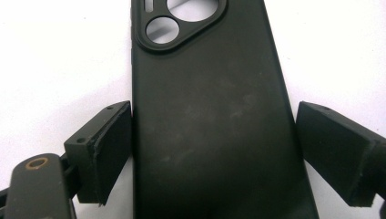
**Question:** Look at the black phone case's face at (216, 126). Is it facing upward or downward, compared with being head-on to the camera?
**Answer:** upward

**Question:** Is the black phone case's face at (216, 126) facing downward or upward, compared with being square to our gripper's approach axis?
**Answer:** upward

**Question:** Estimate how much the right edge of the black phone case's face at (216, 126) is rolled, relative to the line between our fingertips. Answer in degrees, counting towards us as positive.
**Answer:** 1

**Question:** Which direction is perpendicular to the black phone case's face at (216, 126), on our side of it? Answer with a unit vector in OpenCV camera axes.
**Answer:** x=-0.02, y=-0.23, z=-0.97

